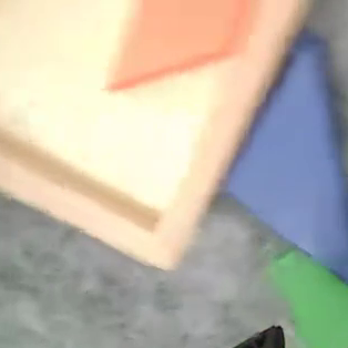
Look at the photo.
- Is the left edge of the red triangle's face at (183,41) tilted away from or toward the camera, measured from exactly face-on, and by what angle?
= away from the camera by 14°
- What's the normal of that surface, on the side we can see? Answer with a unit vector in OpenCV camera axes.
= [-0.27, 0.20, -0.94]
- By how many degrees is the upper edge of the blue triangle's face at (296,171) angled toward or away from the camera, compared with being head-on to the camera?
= 0°
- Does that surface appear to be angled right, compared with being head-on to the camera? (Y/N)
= N
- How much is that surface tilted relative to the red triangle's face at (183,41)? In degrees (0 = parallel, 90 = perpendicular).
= 15°
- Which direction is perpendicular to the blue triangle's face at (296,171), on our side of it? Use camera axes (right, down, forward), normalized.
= [-0.44, 0.02, -0.90]
